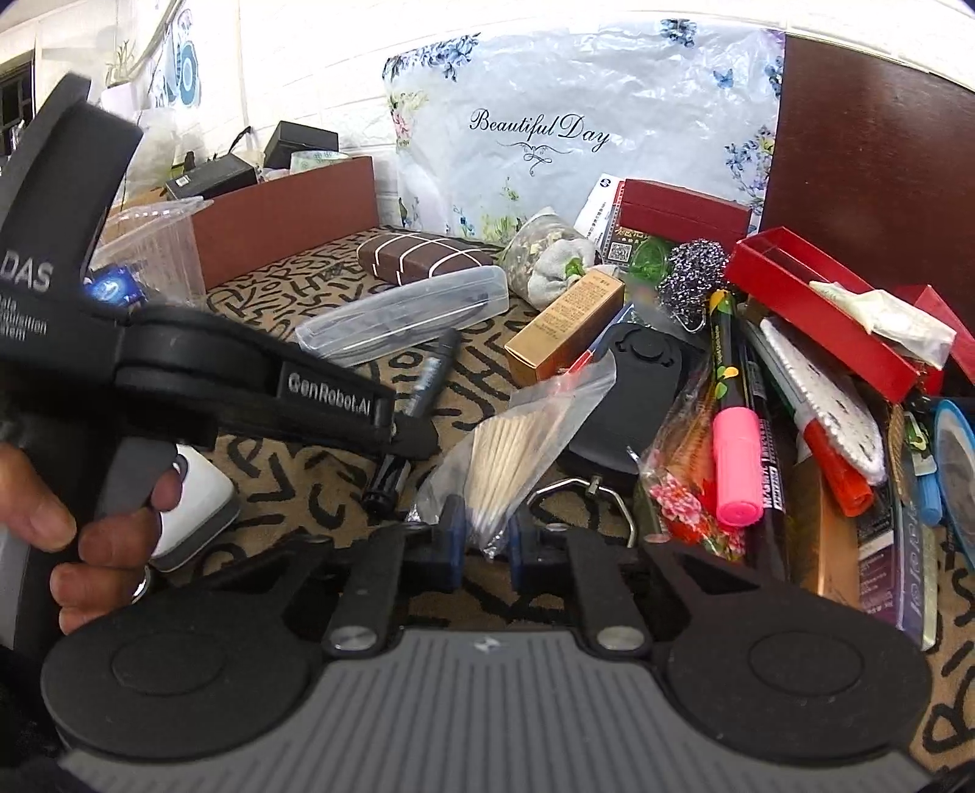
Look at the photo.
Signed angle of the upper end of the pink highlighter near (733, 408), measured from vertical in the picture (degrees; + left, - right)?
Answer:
6
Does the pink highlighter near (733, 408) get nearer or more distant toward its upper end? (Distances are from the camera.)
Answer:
More distant
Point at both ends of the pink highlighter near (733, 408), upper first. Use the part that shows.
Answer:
(715, 290) and (740, 527)
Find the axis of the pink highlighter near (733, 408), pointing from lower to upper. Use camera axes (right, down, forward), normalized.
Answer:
(0.32, -0.64, 0.69)
